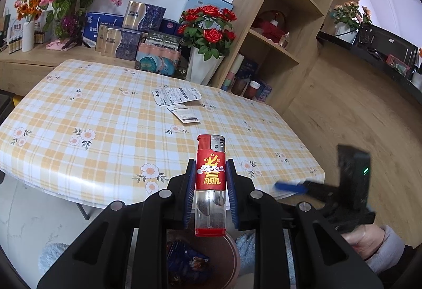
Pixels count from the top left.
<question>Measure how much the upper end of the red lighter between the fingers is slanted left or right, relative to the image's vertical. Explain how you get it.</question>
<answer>Ends: upper (210, 134); lower (210, 237)
Result: 0 degrees.</answer>
